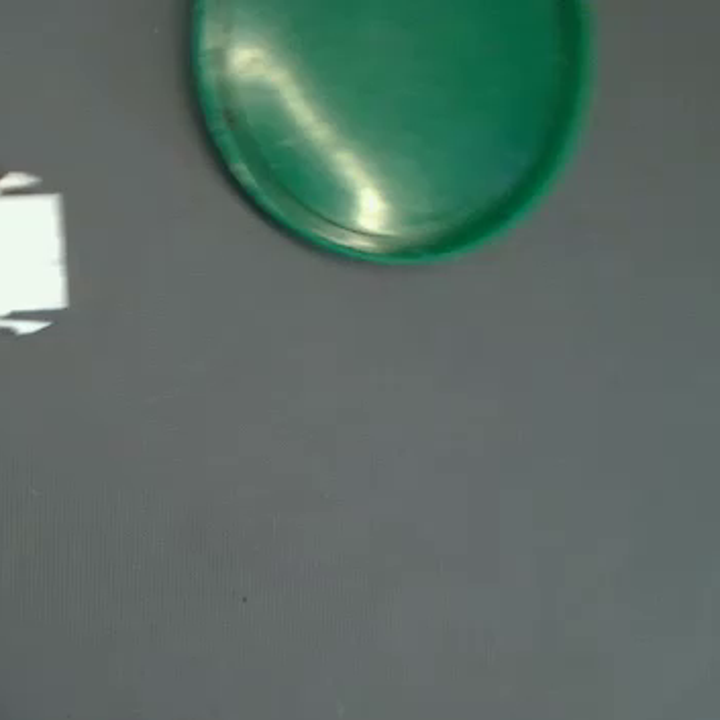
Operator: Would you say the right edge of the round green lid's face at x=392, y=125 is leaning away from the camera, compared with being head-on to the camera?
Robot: Yep.
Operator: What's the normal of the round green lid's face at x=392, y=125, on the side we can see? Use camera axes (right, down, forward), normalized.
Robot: x=0.41, y=-0.01, z=-0.91
